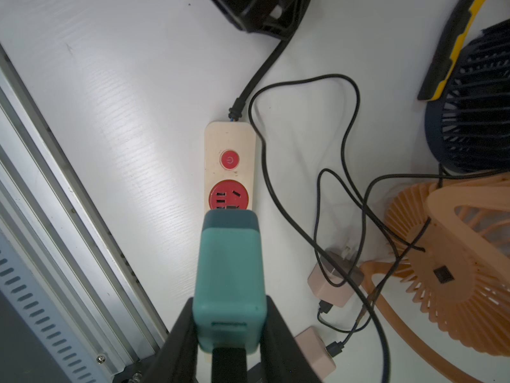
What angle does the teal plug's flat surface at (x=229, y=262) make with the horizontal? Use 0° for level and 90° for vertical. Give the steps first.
Normal (right, down, forward): [0.11, -0.73, -0.68]
Up: [0.18, 0.27, -0.95]
Result: 63°
